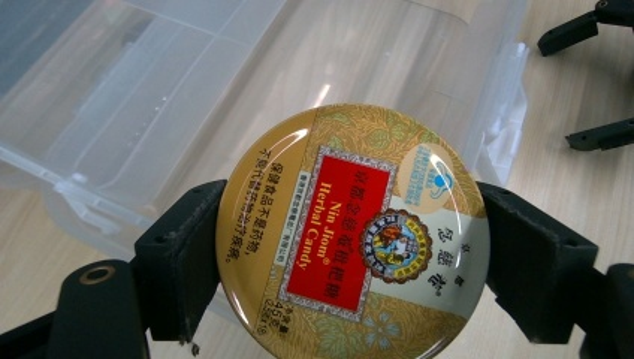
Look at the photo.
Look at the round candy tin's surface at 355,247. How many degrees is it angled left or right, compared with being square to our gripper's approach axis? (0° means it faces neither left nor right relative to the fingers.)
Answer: 2 degrees left
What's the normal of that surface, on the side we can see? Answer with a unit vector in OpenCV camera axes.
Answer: (-0.03, -0.12, -0.99)
